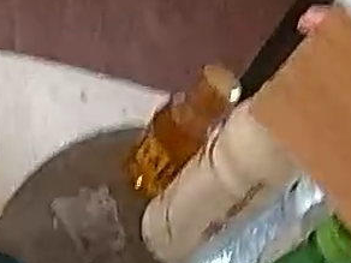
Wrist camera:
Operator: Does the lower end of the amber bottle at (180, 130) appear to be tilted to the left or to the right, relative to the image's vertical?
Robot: Left.
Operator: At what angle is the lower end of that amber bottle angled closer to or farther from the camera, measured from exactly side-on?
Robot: 28 degrees farther.
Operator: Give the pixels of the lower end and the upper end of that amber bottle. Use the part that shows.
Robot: (130, 190) and (229, 70)
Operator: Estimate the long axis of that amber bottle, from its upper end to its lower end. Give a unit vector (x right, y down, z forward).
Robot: (-0.58, 0.67, 0.46)
